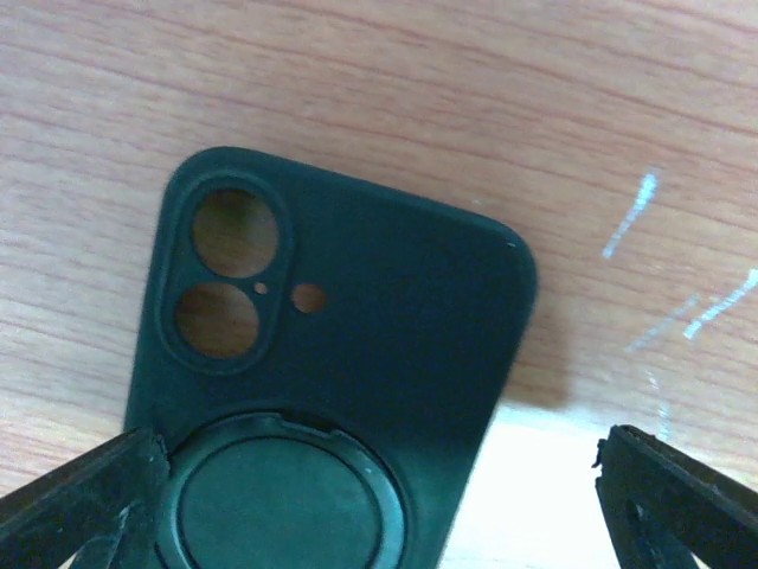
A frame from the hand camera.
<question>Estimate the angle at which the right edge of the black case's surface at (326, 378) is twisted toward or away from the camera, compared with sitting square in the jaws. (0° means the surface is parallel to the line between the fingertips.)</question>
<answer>Away by 1°</answer>
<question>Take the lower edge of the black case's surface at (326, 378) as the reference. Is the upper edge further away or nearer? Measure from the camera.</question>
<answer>Nearer</answer>
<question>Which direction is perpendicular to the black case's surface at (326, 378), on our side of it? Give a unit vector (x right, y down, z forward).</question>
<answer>(0.02, 0.23, -0.97)</answer>
